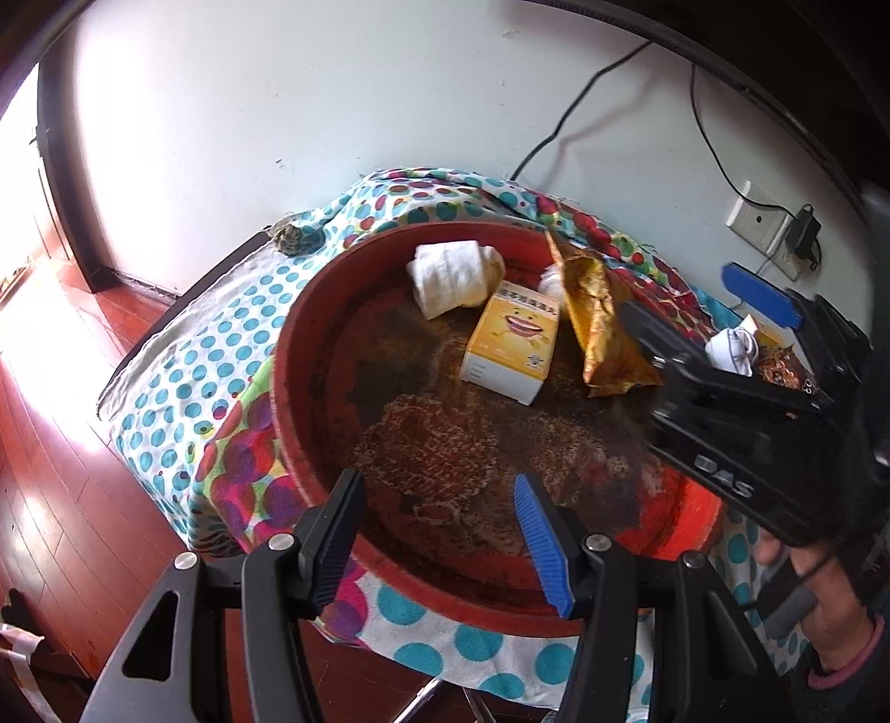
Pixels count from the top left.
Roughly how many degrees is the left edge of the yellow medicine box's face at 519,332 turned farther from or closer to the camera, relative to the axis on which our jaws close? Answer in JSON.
{"direction": "closer", "degrees": 7}

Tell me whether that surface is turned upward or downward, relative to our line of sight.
Up.

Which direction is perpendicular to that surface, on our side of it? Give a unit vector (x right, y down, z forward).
x=0.14, y=-0.64, z=-0.75

